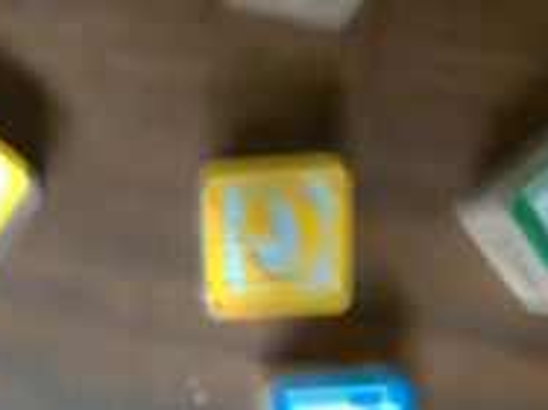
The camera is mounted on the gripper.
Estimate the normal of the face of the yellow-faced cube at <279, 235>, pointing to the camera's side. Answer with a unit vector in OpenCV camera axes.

x=0.13, y=-0.07, z=-0.99

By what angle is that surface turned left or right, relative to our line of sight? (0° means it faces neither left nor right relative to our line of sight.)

right by 8 deg

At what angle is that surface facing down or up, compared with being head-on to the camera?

up by 3 deg

